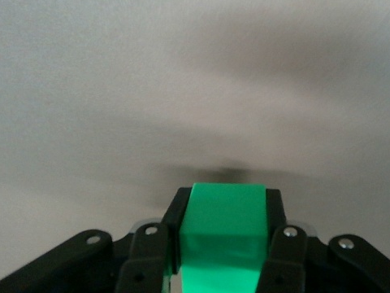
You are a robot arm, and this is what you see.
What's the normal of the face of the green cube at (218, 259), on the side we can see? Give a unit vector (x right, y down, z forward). x=-0.14, y=0.37, z=-0.92
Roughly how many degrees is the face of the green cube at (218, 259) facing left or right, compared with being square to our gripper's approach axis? 1 degree right
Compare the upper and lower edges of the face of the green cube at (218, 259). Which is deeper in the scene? lower
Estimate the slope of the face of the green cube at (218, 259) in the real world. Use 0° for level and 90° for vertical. 6 degrees
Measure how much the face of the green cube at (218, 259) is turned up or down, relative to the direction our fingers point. 8 degrees down
